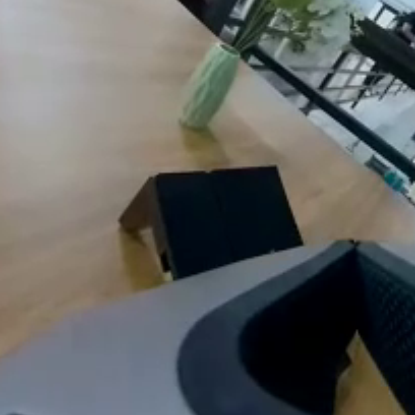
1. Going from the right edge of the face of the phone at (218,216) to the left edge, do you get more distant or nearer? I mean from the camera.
Nearer.
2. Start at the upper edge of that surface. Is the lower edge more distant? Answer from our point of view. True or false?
False.
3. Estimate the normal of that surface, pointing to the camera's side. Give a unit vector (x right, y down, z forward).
(0.48, -0.30, -0.82)
